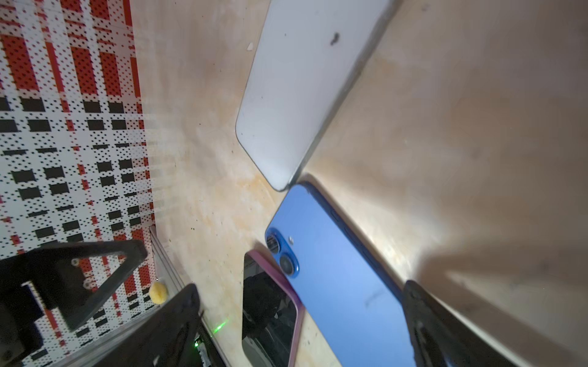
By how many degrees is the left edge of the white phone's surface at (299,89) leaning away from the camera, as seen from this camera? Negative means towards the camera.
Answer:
41
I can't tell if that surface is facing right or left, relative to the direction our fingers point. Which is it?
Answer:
left
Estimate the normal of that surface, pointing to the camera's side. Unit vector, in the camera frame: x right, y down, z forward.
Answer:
[-0.67, 0.22, -0.70]
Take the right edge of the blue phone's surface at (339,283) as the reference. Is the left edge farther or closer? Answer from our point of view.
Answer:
farther
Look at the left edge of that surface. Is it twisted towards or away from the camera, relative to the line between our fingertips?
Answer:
away from the camera
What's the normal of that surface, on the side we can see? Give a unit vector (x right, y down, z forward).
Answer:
[-0.68, 0.21, -0.71]
